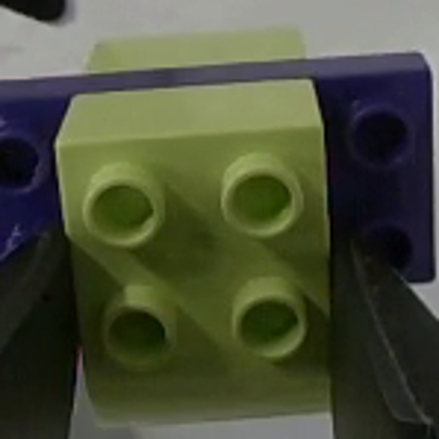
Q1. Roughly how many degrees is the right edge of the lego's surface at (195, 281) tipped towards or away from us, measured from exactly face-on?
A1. 1° towards us

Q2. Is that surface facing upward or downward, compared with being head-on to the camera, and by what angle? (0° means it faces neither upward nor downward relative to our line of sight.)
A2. 27° downward

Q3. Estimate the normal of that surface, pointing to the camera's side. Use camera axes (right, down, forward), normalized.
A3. x=0.00, y=0.41, z=-0.91

